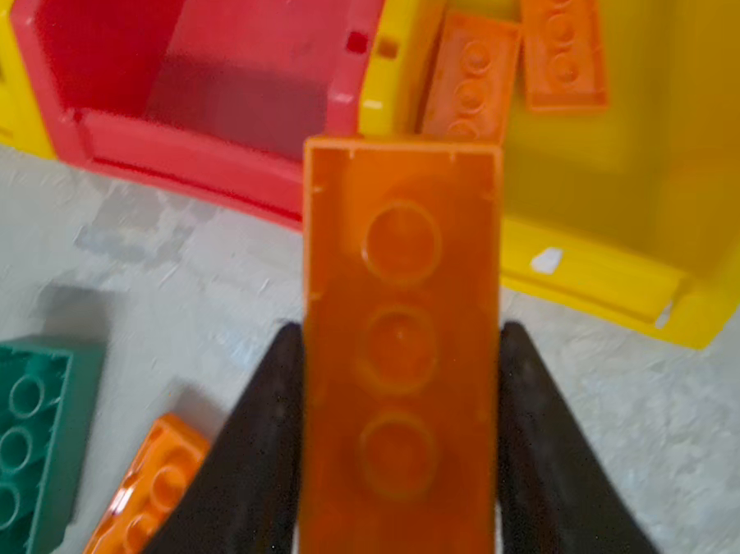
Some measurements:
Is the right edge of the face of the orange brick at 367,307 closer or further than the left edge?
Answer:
closer
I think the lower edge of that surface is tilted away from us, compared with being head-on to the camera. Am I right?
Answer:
yes
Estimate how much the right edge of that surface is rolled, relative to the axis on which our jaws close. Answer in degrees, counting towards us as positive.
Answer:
7
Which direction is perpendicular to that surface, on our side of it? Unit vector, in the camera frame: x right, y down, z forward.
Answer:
[-0.16, 0.25, -0.96]
